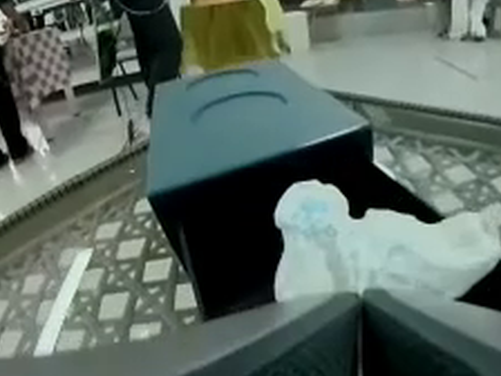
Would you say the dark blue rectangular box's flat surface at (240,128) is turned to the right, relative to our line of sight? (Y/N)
N

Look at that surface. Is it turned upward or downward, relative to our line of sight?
Upward

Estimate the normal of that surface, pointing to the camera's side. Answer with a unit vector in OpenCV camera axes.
[-0.21, -0.81, -0.55]

